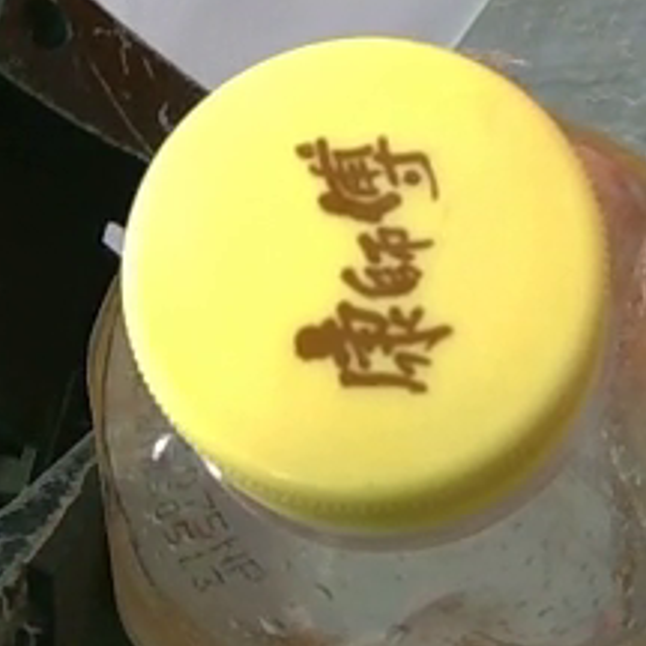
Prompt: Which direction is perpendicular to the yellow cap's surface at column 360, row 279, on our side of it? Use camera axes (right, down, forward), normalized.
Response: (-0.14, -0.27, -0.95)

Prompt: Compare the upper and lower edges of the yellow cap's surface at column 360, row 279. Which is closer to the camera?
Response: the lower edge

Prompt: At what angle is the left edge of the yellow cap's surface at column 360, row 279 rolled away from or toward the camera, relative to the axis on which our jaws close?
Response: 5 deg away from the camera

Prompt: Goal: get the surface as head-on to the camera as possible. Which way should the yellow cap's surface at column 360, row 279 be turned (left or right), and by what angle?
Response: turn it 7 deg right

